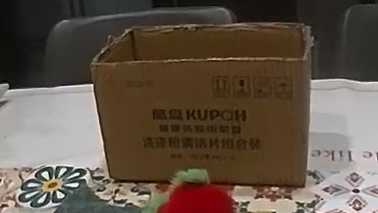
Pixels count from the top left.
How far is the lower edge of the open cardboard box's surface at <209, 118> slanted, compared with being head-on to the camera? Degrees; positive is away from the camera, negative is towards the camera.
26

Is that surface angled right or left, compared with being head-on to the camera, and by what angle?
12 deg left

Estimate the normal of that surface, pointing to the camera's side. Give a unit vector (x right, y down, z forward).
(-0.23, 0.41, -0.88)

